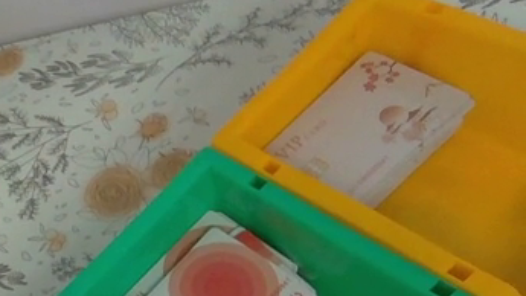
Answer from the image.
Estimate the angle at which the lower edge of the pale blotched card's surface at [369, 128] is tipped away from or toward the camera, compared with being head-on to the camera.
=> 30 degrees toward
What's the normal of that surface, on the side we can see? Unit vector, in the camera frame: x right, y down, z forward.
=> x=-0.02, y=-0.48, z=-0.88
